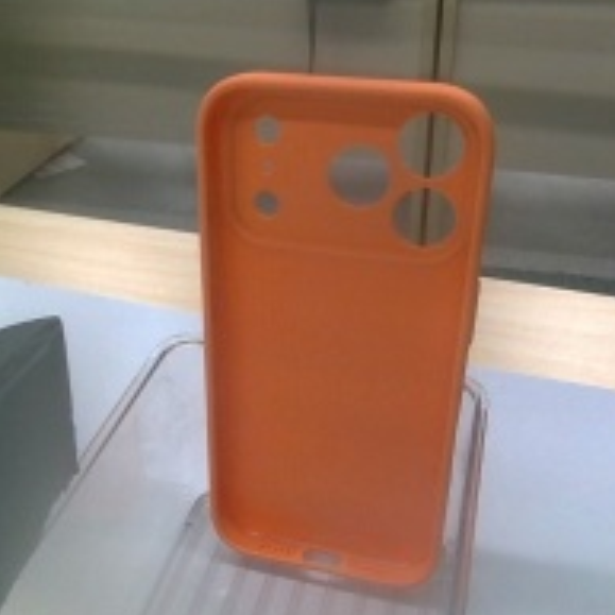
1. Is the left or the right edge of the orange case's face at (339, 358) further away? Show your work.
Normal (right, down, forward): [-0.24, 0.39, -0.89]
Result: the left edge
